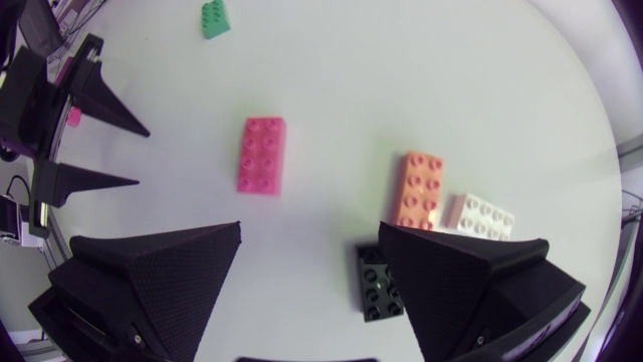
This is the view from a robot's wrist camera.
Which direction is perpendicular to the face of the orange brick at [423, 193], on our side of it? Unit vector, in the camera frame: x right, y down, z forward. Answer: x=-0.09, y=-0.13, z=-0.99
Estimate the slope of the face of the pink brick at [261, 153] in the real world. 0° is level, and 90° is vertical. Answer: 2°.
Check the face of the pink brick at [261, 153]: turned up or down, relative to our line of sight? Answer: Up.
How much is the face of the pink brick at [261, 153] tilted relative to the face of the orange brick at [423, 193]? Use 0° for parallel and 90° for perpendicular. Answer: 3°.
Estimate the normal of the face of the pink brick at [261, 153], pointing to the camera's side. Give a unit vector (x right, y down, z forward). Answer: x=-0.03, y=-0.12, z=-0.99
